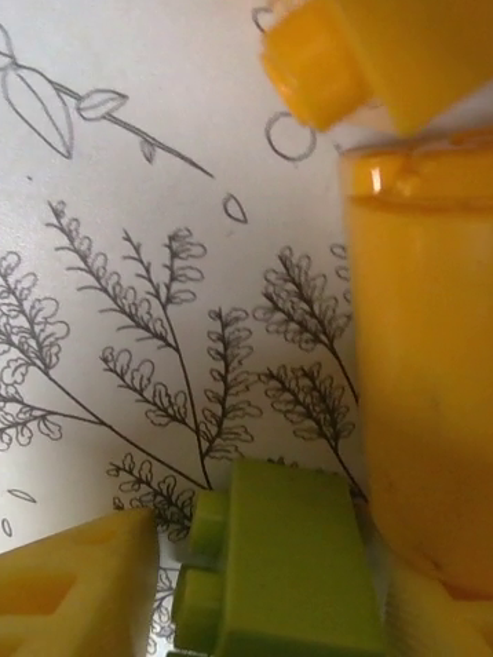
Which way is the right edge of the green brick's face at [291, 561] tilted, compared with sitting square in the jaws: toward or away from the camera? Away
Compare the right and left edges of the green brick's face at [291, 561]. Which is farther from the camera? Right
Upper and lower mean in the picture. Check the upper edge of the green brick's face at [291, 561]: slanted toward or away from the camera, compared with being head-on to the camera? Away
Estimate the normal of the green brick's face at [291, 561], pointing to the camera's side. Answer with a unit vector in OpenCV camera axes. x=0.17, y=-0.91, z=-0.39
